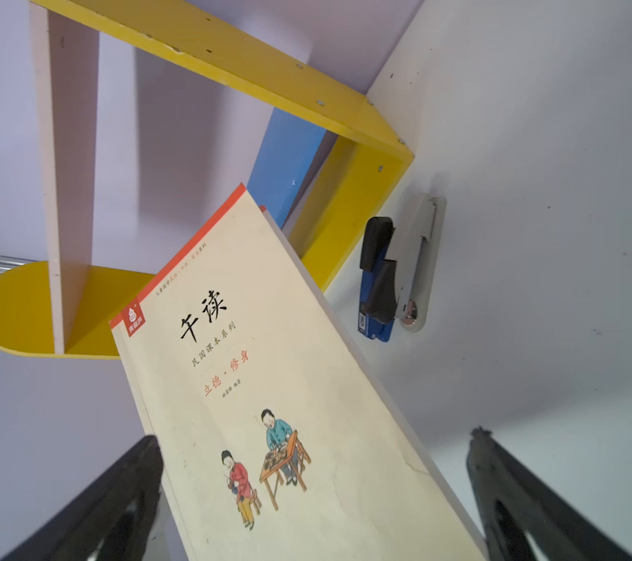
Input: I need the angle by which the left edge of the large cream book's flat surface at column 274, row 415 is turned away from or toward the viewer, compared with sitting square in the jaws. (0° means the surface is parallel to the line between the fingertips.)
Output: 28 degrees away
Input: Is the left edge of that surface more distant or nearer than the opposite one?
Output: more distant
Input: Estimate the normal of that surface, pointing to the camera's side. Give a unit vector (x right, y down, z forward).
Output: x=-0.46, y=-0.19, z=-0.86
